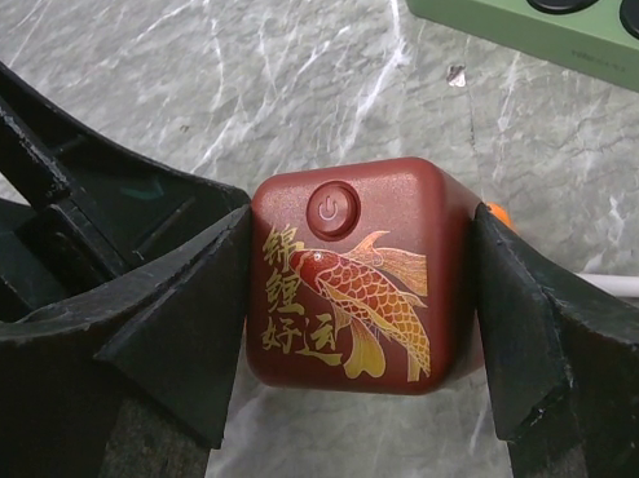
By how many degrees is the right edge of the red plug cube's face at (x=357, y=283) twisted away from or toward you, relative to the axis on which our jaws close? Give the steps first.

Normal (right, down, forward): (-0.44, -0.10, -0.89)
Line between the fingertips: (0.99, 0.01, -0.13)
Result: 19 degrees toward me

